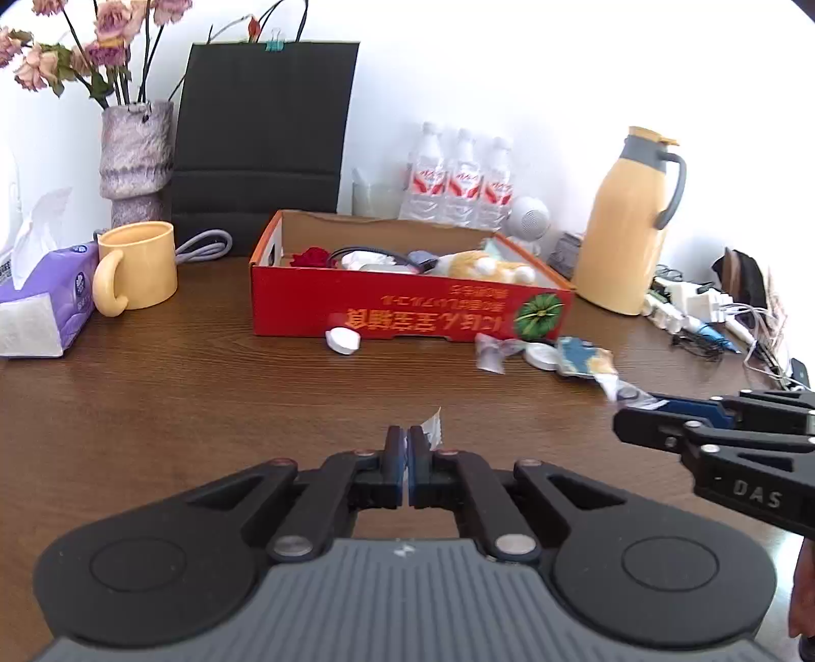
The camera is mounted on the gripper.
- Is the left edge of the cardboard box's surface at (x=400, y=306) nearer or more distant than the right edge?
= Nearer
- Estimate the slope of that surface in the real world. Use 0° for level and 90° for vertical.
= 87 degrees
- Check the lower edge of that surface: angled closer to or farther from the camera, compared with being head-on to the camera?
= Farther
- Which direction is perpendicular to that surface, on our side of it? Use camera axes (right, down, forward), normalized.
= [0.19, 0.54, -0.82]
